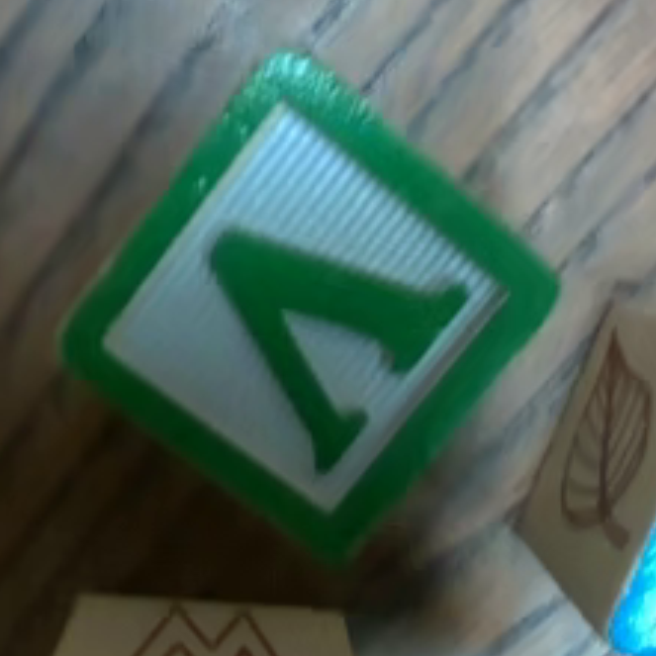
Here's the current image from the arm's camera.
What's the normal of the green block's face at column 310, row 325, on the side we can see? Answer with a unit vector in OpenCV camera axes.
[0.06, 0.11, -0.99]
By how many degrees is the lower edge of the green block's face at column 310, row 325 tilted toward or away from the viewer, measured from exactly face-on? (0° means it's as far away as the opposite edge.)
6° away
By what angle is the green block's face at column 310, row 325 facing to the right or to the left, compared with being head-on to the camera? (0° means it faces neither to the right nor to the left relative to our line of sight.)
2° right
